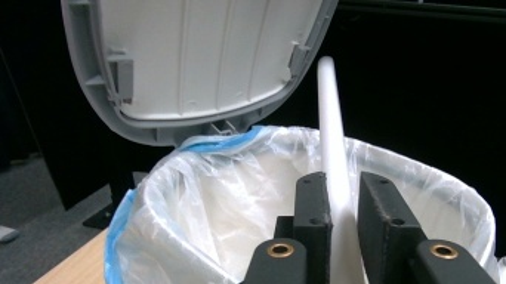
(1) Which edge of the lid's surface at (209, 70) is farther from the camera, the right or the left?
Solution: Right.
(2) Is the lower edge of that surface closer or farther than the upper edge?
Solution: Farther.
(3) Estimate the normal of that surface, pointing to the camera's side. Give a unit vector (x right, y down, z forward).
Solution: [0.66, 0.49, -0.56]
